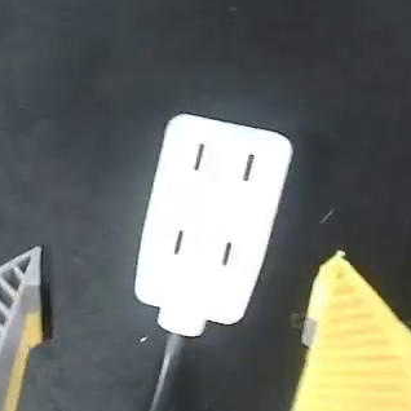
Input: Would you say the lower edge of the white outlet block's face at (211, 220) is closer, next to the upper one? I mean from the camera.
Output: Nope.
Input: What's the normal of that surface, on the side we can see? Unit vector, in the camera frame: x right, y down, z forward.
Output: (-0.01, 0.12, -0.99)
